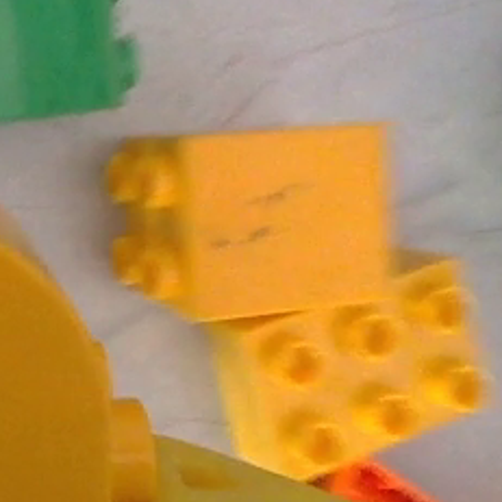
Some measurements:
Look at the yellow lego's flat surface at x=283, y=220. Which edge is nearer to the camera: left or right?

the left edge

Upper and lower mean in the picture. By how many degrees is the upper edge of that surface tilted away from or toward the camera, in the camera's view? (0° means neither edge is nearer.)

5 degrees toward the camera

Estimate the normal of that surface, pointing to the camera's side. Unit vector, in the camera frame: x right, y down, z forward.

[0.45, 0.11, -0.88]

